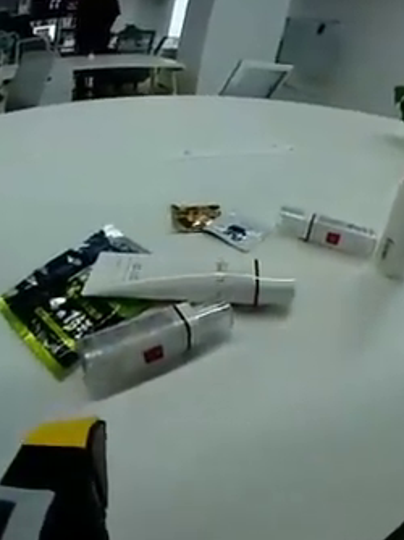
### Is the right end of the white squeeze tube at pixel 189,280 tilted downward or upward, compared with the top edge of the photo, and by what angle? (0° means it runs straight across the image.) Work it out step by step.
Ends: right 295,287; left 84,272
Result: 4° down.

